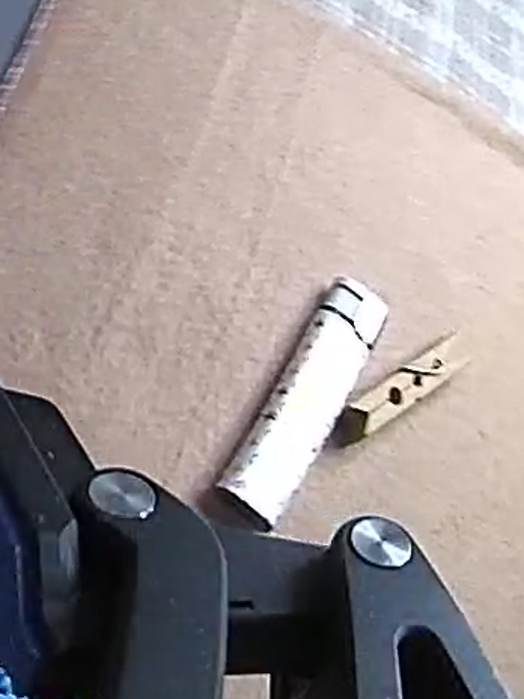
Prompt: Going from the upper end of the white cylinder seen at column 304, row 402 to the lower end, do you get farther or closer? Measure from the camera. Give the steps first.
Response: Ends: lower column 241, row 517; upper column 358, row 282
Axis, upper to lower (right, down, forward): (-0.41, 0.77, -0.49)
Result: closer

